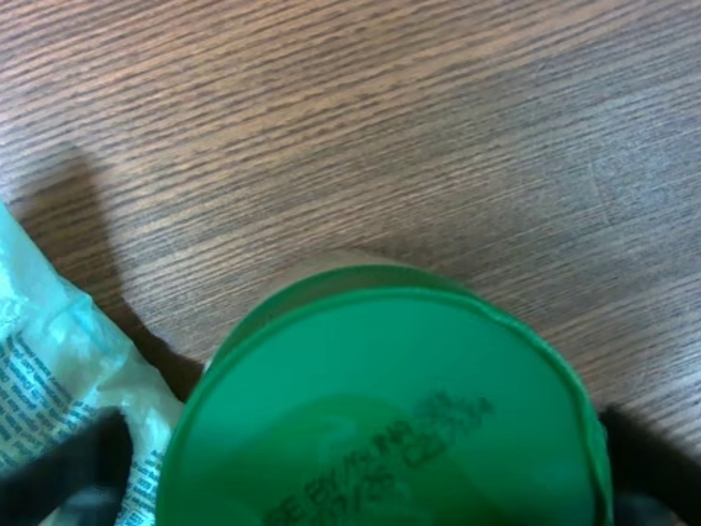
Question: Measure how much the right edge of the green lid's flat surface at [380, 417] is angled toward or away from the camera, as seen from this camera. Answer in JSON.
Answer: {"direction": "away", "degrees": 4}

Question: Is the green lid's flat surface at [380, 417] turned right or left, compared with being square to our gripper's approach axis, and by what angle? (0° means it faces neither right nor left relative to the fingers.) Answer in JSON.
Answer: {"direction": "right", "degrees": 2}

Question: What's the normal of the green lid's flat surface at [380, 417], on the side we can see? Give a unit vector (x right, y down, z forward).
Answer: x=0.00, y=0.06, z=-1.00

